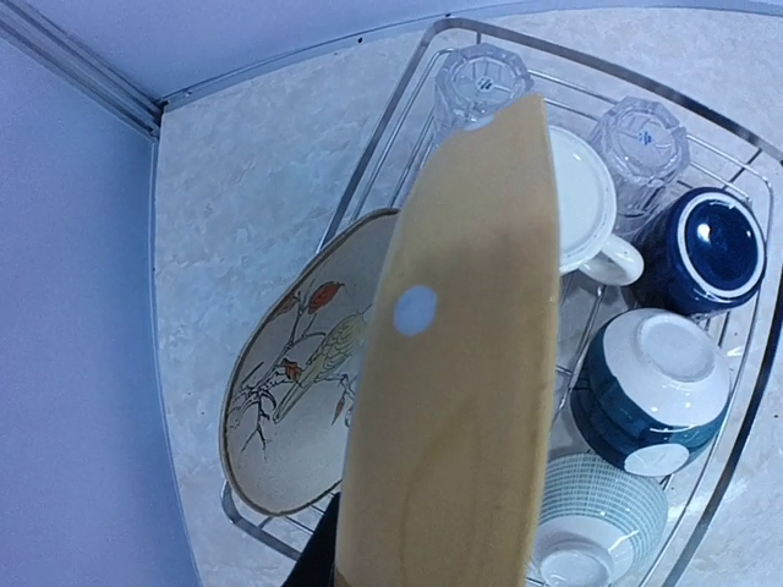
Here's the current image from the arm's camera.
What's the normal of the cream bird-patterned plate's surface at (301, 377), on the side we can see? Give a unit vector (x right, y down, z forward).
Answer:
x=0.84, y=0.33, z=-0.44
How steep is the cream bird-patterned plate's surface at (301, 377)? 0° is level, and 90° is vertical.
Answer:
78°
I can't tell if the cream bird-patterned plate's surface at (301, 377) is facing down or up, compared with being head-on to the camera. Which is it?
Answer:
Down
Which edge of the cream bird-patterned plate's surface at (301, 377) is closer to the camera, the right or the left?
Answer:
Left
